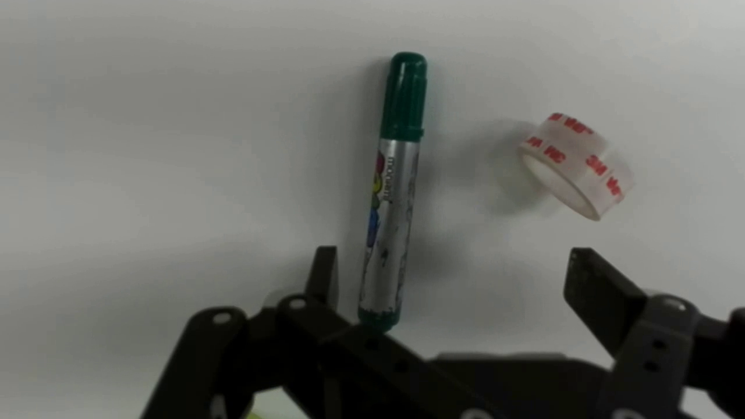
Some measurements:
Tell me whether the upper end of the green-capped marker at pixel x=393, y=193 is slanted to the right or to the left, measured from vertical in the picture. Right.
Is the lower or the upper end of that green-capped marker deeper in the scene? Lower.
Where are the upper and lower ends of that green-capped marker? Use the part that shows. x=413, y=52 and x=374, y=330
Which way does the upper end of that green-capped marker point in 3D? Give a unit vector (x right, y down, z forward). [0.13, -0.97, -0.20]
